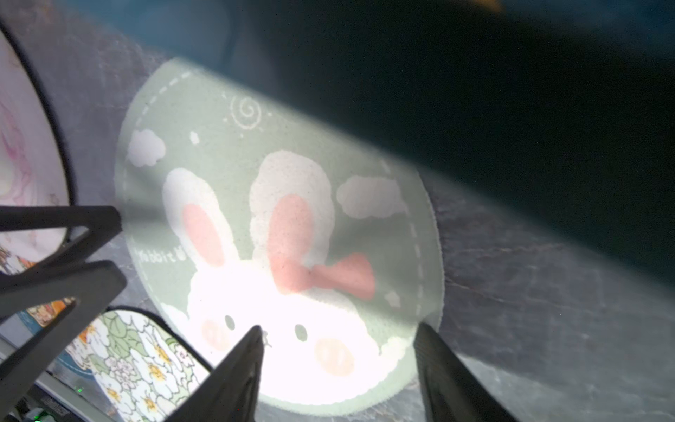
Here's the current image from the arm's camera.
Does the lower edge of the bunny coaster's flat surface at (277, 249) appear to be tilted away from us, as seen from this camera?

yep

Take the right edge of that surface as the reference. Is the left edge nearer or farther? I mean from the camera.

farther

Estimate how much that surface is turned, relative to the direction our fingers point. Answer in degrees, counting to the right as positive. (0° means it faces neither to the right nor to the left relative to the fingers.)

-18

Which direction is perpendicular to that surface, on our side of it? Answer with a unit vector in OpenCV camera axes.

x=-0.31, y=0.30, z=-0.90

